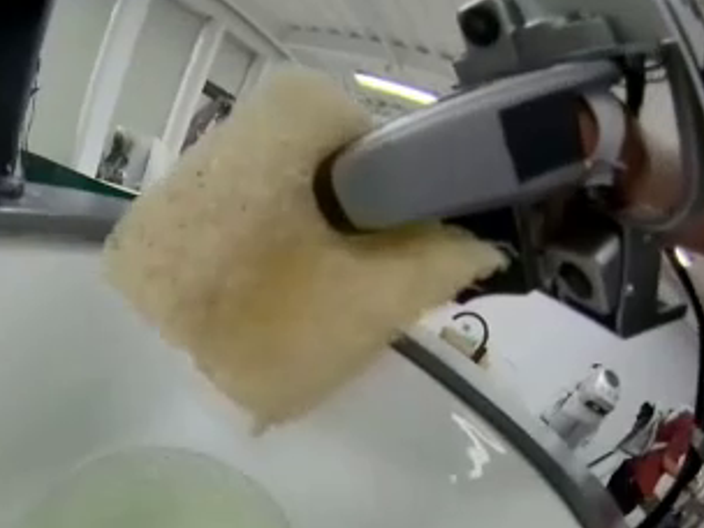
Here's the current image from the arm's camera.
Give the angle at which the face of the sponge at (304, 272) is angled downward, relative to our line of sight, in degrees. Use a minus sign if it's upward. -5
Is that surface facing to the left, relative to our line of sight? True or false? false
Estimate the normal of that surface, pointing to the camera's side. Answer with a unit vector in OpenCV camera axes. x=0.39, y=-0.09, z=-0.92
